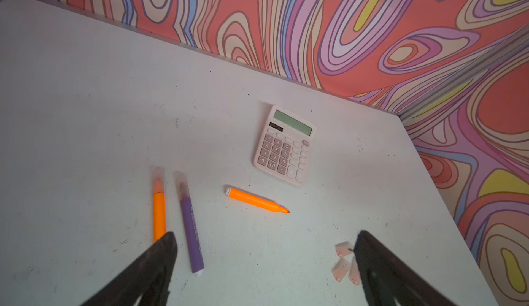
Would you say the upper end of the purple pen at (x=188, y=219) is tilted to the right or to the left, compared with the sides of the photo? to the left
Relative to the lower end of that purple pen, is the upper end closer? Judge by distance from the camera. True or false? false
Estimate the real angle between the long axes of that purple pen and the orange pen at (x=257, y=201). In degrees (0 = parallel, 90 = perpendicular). 57 degrees
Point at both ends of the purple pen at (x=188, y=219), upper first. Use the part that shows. (x=179, y=170) and (x=199, y=275)
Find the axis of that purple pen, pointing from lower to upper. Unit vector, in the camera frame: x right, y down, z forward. (-0.39, -0.84, 0.38)
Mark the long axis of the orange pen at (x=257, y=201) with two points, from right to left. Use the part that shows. (x=289, y=212) and (x=226, y=191)
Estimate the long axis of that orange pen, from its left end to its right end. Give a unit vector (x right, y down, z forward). (0.90, 0.35, 0.27)
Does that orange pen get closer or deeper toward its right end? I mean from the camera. deeper
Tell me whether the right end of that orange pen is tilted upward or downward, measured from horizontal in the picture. downward
